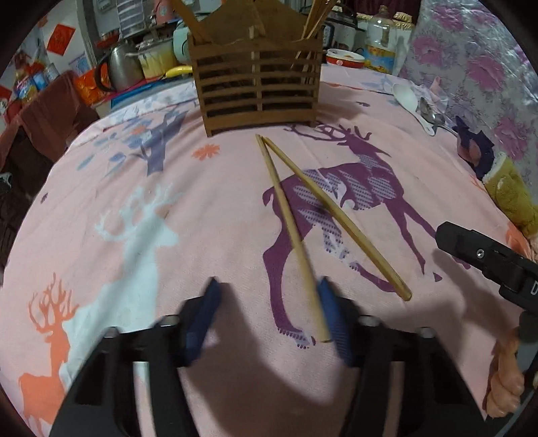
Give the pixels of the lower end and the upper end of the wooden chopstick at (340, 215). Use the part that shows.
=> (408, 300) and (261, 137)
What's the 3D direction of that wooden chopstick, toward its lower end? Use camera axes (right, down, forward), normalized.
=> [0.49, 0.69, -0.53]
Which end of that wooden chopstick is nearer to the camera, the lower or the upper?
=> the lower end
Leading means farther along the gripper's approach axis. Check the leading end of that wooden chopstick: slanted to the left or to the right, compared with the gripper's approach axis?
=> to the left
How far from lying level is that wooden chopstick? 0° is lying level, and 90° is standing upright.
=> 0°
